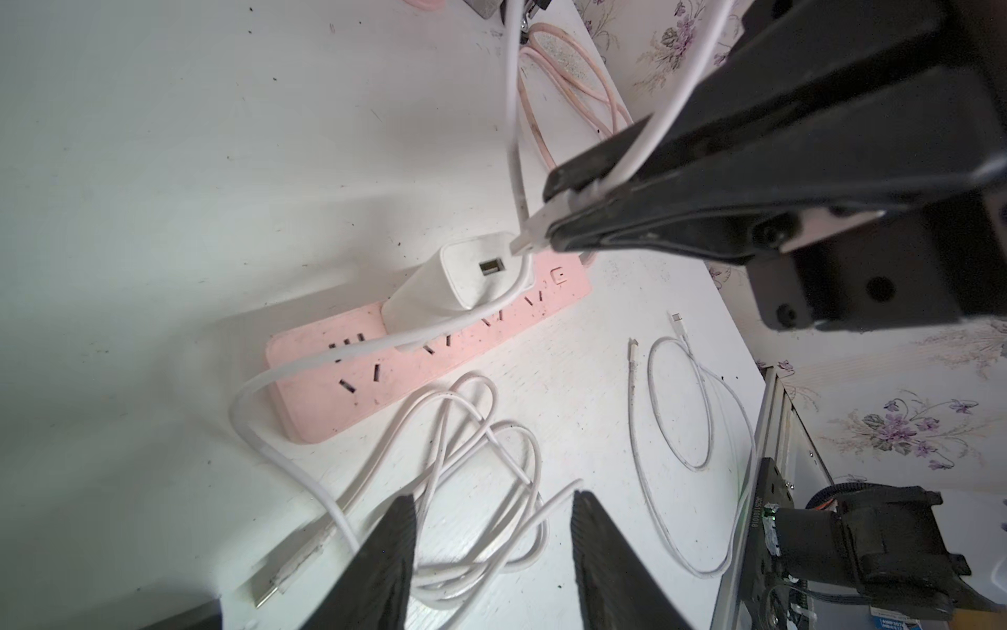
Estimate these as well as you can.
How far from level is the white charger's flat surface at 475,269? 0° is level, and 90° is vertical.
2 degrees
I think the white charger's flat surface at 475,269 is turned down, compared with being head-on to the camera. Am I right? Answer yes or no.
no
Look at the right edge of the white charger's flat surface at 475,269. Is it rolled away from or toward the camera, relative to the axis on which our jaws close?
away
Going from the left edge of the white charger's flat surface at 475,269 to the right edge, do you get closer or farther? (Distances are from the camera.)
farther
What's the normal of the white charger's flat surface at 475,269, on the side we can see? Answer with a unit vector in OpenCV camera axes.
(0.62, -0.29, -0.73)
